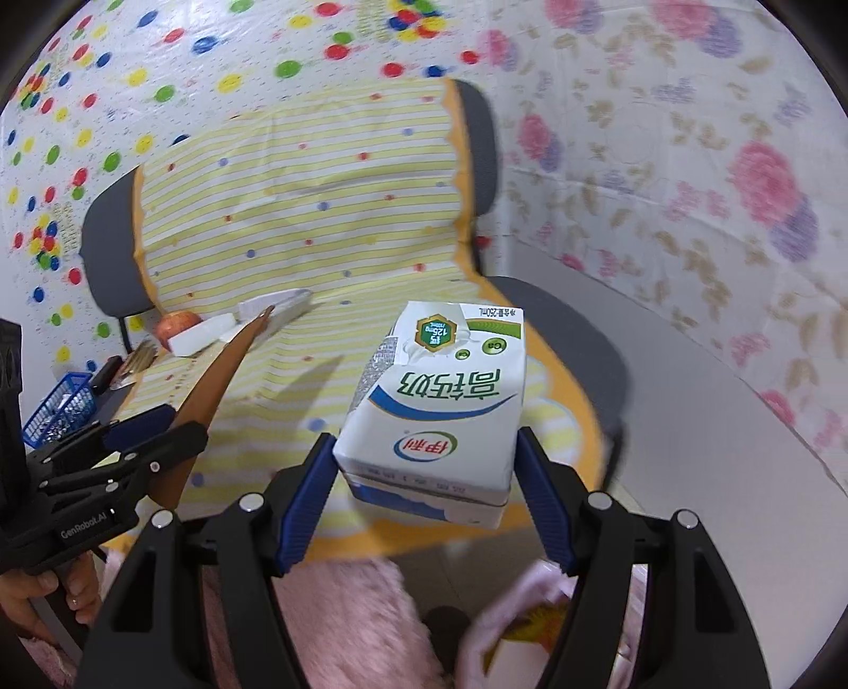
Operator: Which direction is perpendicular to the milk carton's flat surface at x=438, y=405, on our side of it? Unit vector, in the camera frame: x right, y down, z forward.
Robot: x=-0.12, y=-0.78, z=-0.61
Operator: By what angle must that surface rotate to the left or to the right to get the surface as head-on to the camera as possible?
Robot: Turn it right by 7 deg
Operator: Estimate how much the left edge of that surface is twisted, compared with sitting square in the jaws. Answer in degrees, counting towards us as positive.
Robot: -7
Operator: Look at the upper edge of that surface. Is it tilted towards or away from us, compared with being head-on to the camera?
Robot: Away
